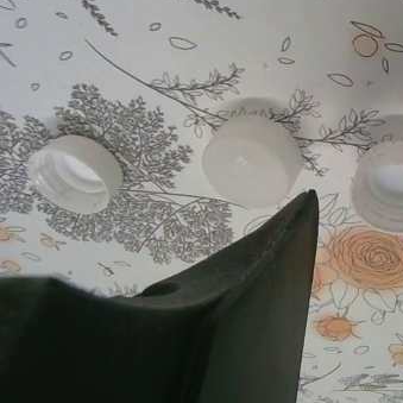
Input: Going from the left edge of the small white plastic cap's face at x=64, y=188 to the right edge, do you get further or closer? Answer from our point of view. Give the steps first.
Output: Normal (right, down, forward): x=-0.32, y=0.62, z=-0.72
Result: closer
